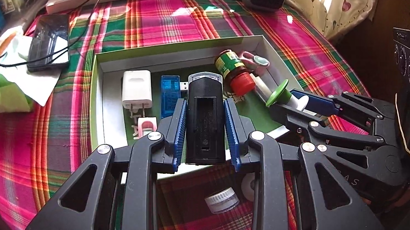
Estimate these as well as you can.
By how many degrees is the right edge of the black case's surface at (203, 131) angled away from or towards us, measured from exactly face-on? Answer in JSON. {"direction": "none", "degrees": 0}
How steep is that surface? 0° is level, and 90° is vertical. 15°.
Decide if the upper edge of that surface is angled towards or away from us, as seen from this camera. Away.
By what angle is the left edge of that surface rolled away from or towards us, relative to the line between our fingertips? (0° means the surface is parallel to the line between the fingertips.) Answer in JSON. {"direction": "none", "degrees": 0}
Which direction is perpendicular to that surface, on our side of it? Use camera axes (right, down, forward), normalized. (0.01, -0.24, -0.97)
